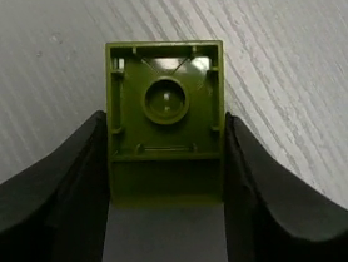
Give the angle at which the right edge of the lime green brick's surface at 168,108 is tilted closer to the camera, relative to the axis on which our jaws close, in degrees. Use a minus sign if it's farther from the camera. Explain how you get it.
Normal (right, down, forward): x=-0.02, y=0.03, z=-1.00
Line between the fingertips: x=1.00, y=0.01, z=-0.03
Result: -1
